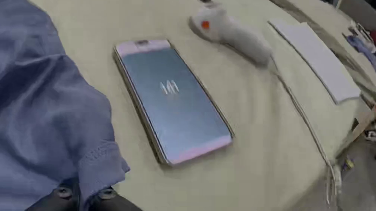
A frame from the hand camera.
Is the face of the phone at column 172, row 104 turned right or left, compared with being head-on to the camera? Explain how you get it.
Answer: Normal (right, down, forward): x=0.32, y=-0.61, z=-0.73
Result: right
